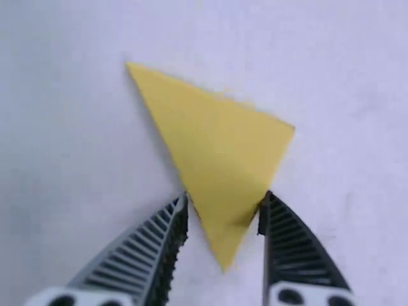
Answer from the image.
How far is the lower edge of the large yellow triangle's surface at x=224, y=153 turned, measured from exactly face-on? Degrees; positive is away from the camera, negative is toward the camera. 9
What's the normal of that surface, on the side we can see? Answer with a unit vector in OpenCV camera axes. x=-0.08, y=0.15, z=-0.98
